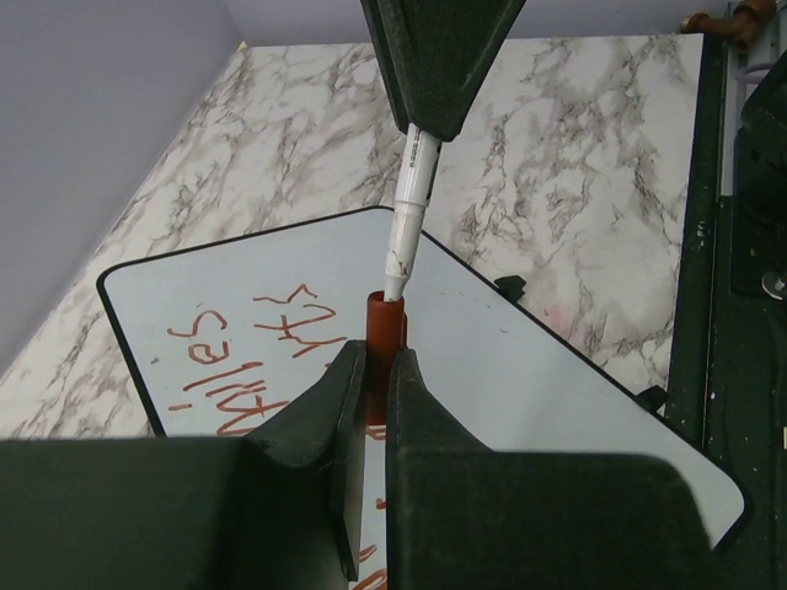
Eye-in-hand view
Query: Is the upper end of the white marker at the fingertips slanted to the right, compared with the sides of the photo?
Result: yes
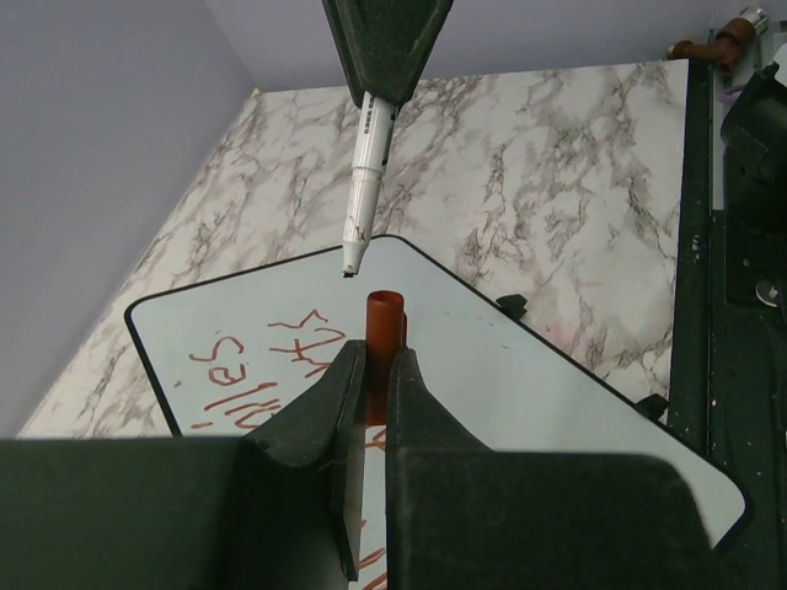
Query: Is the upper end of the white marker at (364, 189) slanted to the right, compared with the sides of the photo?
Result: yes
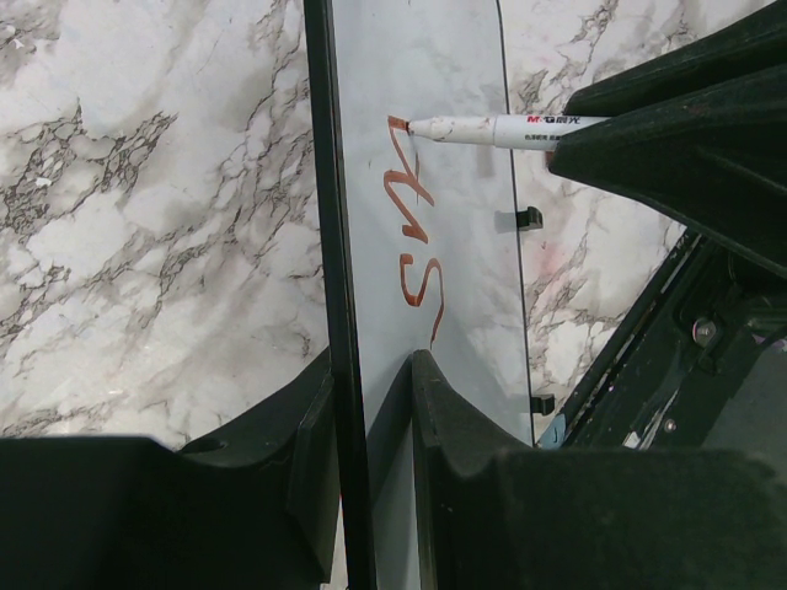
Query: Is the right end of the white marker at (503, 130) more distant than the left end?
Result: no
